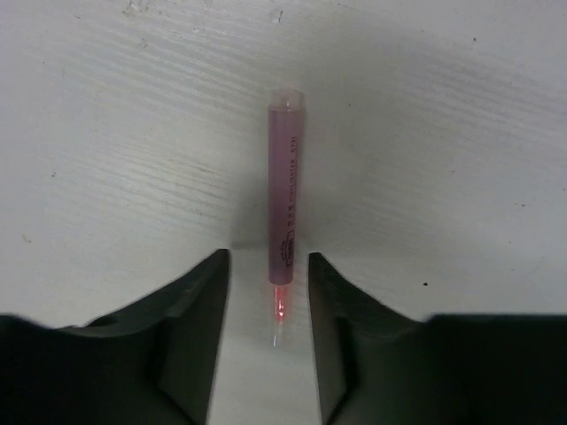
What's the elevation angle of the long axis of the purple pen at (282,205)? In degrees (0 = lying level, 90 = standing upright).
2°
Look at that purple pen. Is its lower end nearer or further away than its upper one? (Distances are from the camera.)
further away
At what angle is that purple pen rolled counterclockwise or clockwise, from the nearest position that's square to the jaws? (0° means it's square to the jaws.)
clockwise by 1°
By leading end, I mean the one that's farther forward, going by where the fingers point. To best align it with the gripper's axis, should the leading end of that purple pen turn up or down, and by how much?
turn it down by 66°
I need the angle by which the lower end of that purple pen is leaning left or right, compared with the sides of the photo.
left by 2°
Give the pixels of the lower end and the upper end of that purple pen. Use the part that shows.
(279,319) and (286,89)
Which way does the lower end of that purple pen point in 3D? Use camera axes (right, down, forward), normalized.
[-0.03, 0.90, 0.43]
